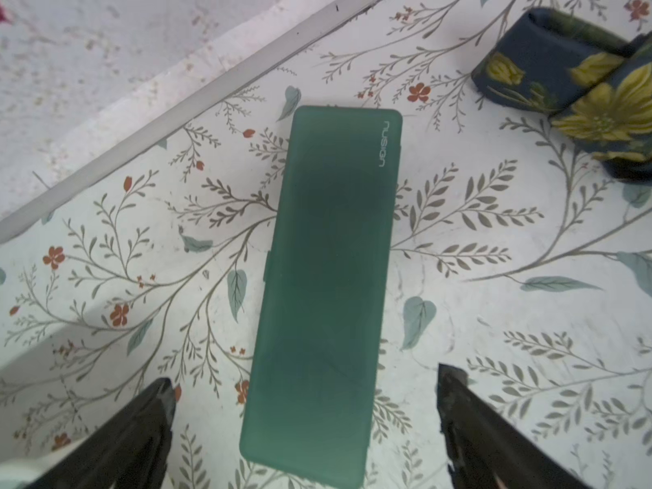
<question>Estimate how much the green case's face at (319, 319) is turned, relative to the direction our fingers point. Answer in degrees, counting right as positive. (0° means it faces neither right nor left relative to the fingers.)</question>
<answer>-7</answer>
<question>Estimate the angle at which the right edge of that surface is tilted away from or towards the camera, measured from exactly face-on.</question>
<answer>3° towards the camera</answer>
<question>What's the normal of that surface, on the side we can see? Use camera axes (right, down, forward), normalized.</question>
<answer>[-0.03, -0.11, -0.99]</answer>
